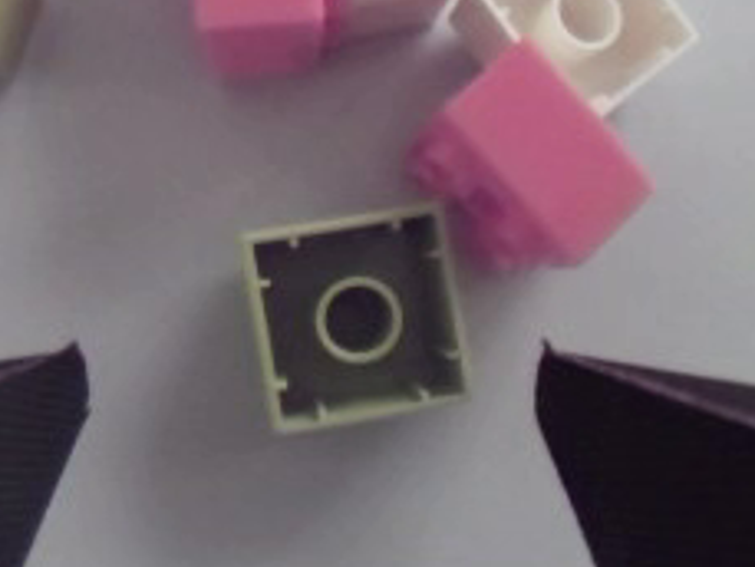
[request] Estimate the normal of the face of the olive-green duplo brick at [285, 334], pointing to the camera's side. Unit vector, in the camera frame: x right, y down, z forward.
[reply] x=0.11, y=0.05, z=-0.99
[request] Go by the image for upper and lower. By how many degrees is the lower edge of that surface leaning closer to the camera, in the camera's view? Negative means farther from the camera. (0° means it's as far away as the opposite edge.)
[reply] -7
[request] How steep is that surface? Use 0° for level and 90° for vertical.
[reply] 2°
